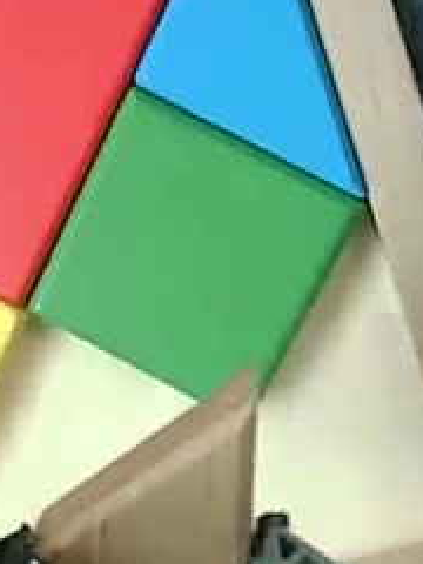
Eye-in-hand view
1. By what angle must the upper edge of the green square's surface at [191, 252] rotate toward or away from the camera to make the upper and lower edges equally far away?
Turn it 15 degrees away from the camera
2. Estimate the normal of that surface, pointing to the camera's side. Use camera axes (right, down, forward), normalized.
[-0.09, 0.28, -0.95]
